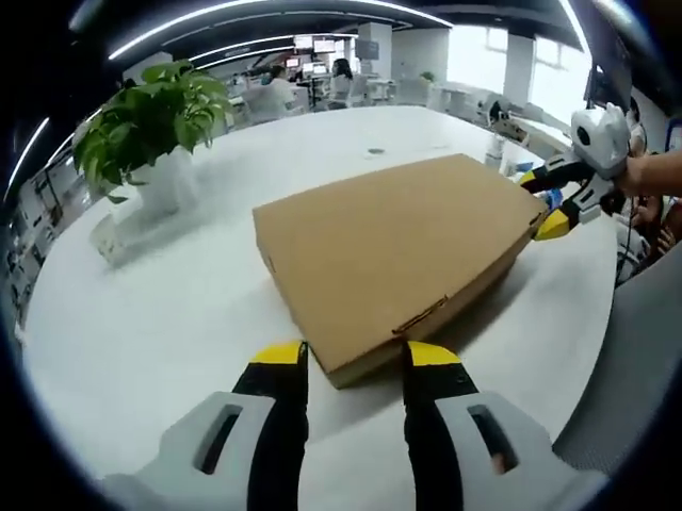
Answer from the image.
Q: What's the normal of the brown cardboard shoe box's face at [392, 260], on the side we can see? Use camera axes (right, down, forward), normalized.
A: x=-0.05, y=-0.66, z=-0.75
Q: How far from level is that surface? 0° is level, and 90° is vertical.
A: 1 degree
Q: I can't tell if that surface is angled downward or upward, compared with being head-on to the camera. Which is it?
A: Up
